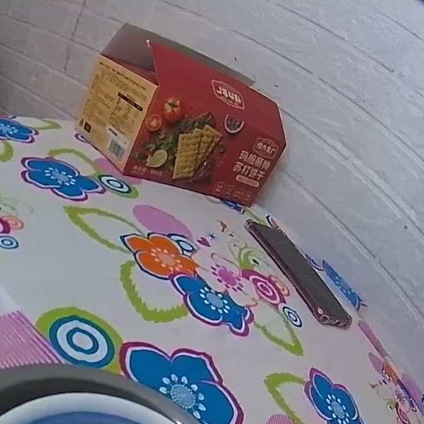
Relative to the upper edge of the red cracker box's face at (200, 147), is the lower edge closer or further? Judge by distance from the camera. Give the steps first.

Normal (right, down, forward): [0.56, 0.56, -0.62]
Result: Further.

